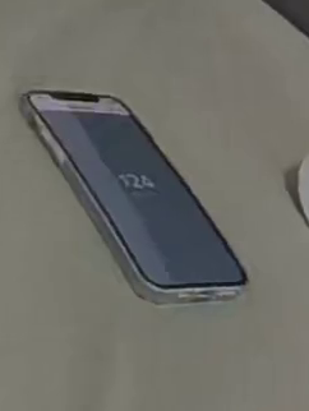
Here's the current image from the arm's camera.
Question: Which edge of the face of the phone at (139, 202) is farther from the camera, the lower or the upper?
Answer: The upper edge

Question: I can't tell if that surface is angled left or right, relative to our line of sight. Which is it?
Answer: Right

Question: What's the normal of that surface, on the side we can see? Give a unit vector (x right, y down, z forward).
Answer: x=0.44, y=-0.74, z=-0.51

